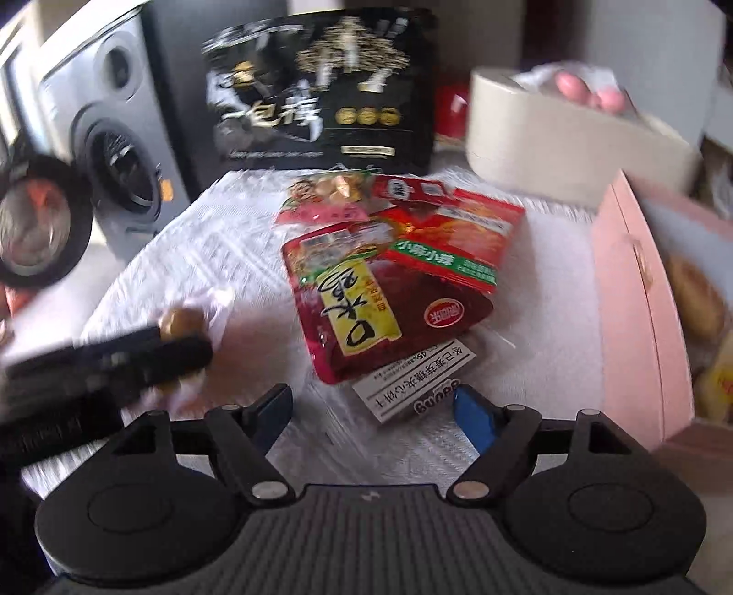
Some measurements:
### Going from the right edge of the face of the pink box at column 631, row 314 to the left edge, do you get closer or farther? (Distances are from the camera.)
Farther

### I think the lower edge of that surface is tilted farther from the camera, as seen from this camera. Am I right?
No

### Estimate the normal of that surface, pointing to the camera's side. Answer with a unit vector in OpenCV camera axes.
x=-0.93, y=-0.26, z=0.26

